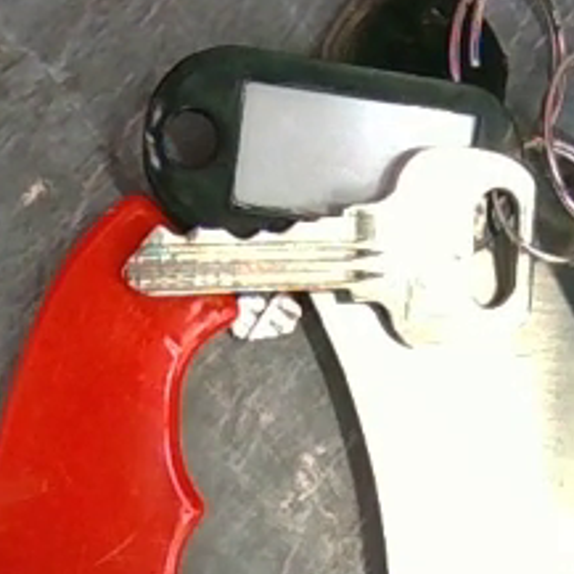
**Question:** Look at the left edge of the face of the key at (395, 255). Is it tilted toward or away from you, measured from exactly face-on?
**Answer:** Toward.

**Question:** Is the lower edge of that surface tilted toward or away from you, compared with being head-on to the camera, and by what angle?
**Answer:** Away by 6°.

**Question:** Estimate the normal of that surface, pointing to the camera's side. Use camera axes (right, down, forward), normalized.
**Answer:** [0.25, 0.12, -0.96]

